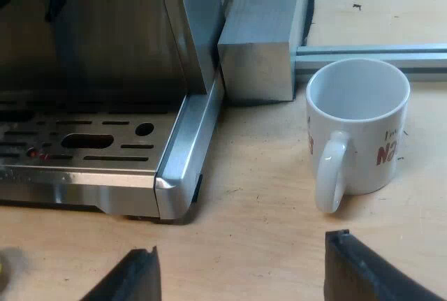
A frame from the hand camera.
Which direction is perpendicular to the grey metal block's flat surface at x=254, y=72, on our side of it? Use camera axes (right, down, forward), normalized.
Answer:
[-0.16, 0.71, -0.68]
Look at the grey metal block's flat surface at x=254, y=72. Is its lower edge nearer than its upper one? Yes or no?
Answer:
no
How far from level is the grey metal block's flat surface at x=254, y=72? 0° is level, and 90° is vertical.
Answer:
88°
